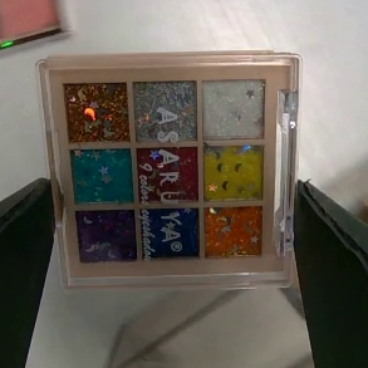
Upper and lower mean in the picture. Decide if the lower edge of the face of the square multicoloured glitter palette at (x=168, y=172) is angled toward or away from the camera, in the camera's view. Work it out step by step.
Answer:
Normal (right, down, forward): [0.02, 0.38, -0.92]
Result: away
